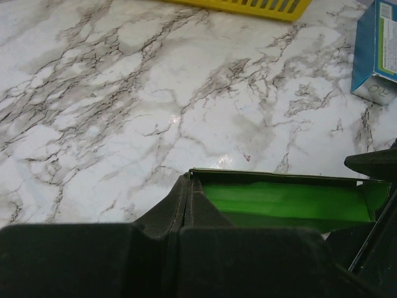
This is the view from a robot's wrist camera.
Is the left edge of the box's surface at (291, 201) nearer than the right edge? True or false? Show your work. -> Normal (right, down, forward): [0.12, -0.51, -0.85]
Result: true
